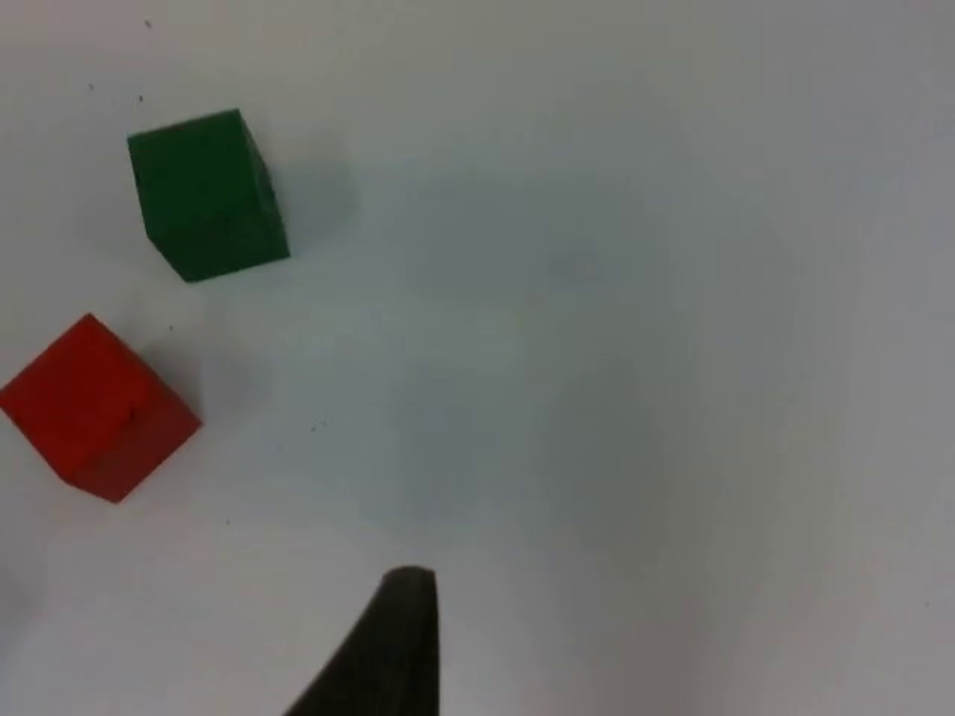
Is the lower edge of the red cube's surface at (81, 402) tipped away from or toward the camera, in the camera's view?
Toward
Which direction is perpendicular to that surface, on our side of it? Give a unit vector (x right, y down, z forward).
x=-0.06, y=-0.34, z=-0.94
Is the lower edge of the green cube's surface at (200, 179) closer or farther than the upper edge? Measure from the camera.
Closer
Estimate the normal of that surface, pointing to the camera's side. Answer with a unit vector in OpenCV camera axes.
x=-0.05, y=-0.31, z=-0.95
